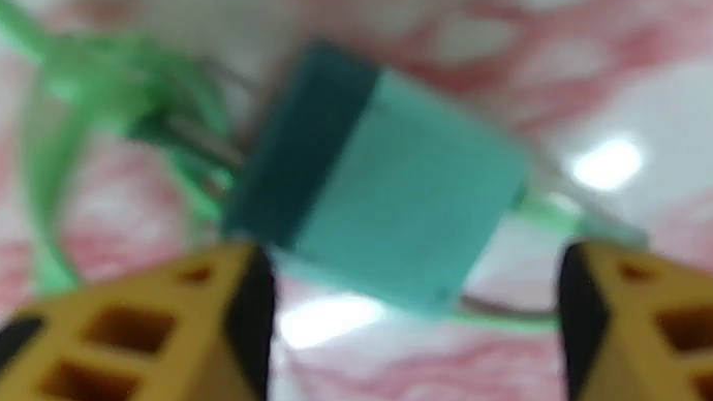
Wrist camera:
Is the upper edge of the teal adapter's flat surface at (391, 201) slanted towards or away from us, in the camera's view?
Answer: towards us
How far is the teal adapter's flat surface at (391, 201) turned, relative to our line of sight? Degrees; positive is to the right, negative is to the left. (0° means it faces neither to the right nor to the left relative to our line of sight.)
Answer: 11
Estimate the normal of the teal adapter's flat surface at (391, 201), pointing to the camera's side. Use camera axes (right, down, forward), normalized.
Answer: (0.12, 0.39, -0.91)
